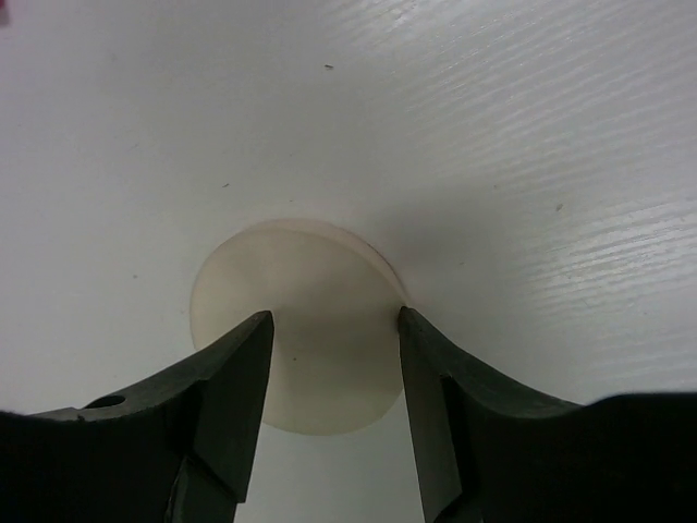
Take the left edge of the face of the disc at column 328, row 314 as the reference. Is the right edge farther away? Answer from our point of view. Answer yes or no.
no
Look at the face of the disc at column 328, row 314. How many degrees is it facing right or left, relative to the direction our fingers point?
left by 17°
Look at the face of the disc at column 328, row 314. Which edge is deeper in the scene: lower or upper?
lower
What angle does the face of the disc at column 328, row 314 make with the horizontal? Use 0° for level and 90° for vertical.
4°
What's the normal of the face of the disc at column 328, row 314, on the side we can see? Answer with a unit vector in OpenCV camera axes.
(-0.25, 0.27, -0.93)
